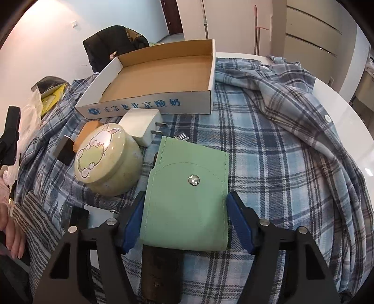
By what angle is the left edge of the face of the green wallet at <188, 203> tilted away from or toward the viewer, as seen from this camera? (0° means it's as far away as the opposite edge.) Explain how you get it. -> Normal (right, down, forward): [0.06, -0.53, -0.85]
Result: 4° toward
